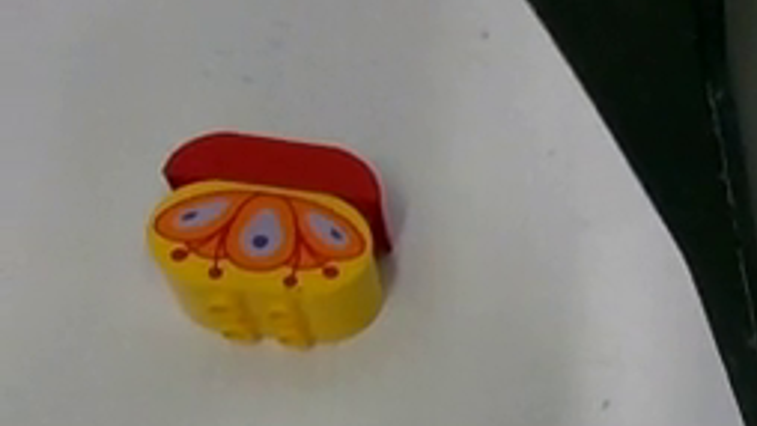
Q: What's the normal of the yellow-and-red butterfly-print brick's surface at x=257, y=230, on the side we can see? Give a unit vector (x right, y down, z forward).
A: [-0.10, -0.55, -0.83]
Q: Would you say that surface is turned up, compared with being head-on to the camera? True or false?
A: true
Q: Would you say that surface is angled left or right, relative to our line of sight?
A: left
